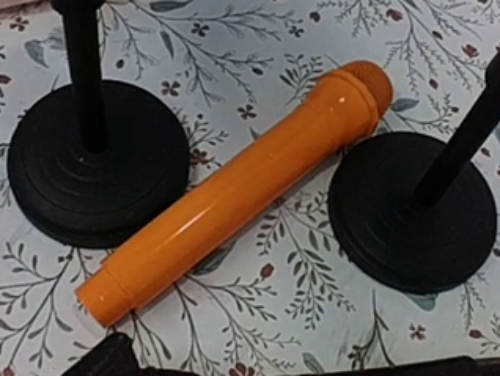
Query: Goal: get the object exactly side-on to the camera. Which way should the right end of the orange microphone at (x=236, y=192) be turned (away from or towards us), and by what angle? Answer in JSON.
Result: {"turn": "towards", "degrees": 24}
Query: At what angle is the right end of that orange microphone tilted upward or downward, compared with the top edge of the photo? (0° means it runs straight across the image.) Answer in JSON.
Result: {"direction": "up", "degrees": 39}
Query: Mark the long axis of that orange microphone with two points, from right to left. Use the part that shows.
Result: (x=383, y=71) and (x=88, y=311)
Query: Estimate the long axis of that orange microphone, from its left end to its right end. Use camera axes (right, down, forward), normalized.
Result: (0.71, -0.59, 0.38)
